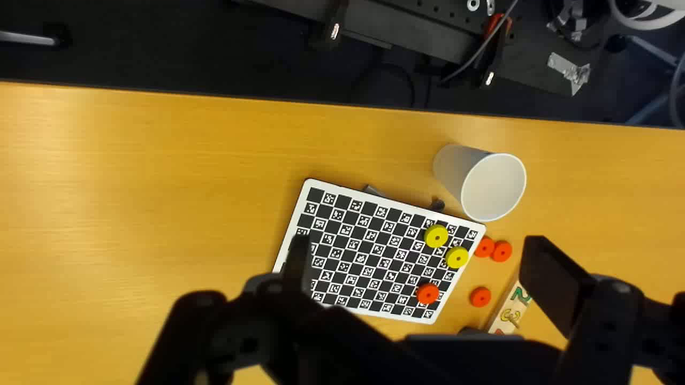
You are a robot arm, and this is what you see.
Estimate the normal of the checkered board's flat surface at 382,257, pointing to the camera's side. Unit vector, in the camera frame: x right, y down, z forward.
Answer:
x=0.20, y=0.41, z=-0.89
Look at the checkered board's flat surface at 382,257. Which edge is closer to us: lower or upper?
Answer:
The upper edge
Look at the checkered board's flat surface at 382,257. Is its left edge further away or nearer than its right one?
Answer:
Nearer
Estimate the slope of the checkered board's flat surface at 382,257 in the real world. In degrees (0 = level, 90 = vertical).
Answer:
4°
